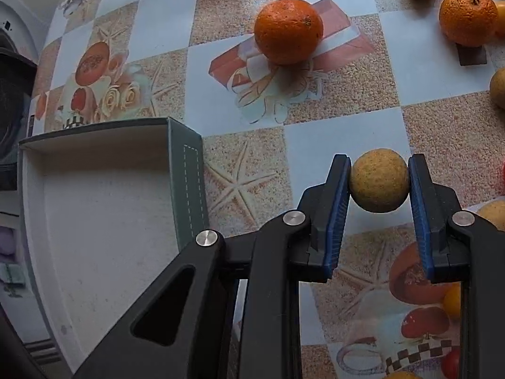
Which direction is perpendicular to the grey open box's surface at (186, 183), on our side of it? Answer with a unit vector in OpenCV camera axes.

[0.94, -0.13, -0.33]

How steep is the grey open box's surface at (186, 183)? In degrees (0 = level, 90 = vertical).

89 degrees.

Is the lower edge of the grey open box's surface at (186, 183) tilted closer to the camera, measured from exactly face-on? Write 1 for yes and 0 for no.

1

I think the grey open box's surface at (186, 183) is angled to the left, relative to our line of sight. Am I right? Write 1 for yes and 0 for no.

0

